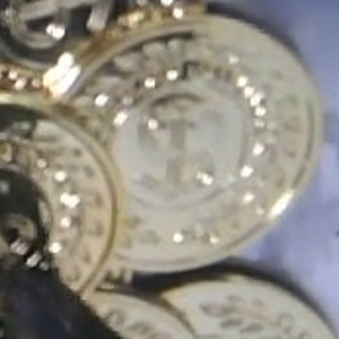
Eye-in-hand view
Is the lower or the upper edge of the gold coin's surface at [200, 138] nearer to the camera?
The upper edge.
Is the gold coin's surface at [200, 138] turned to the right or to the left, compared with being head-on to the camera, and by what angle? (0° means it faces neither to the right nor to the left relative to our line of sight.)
23° to the right.
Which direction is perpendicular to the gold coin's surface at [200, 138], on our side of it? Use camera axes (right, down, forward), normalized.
x=0.33, y=0.43, z=-0.84
